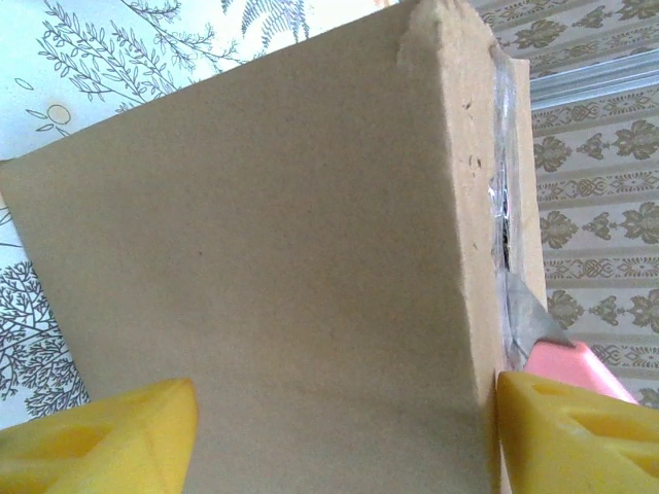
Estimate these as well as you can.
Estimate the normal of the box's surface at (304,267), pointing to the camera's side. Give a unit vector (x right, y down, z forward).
x=-0.50, y=0.27, z=-0.83
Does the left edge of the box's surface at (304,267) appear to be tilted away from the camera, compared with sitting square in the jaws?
yes
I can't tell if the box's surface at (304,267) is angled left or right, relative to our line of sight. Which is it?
left
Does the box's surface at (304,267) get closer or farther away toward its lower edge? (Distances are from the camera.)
farther away
